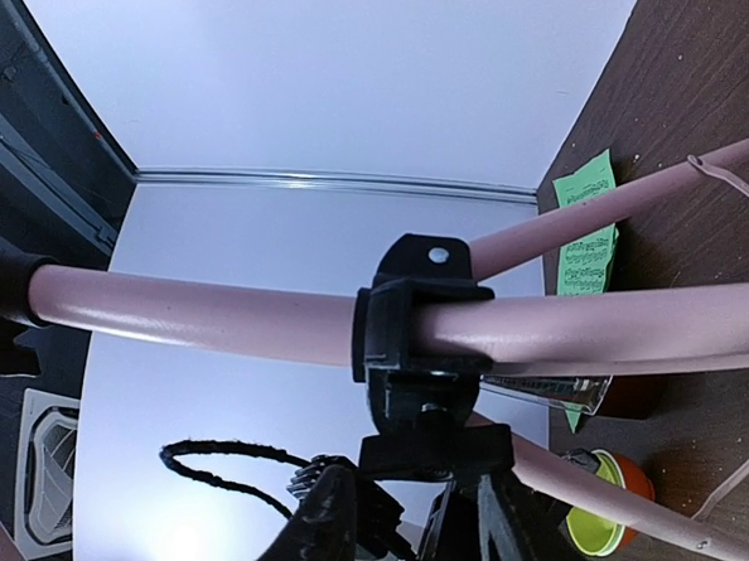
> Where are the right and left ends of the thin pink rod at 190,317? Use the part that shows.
352,334 and 29,291
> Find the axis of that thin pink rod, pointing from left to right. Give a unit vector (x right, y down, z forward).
[1.00, 0.07, -0.07]
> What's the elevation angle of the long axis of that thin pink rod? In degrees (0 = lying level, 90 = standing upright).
89 degrees
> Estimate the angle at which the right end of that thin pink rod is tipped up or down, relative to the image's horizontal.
down by 8 degrees
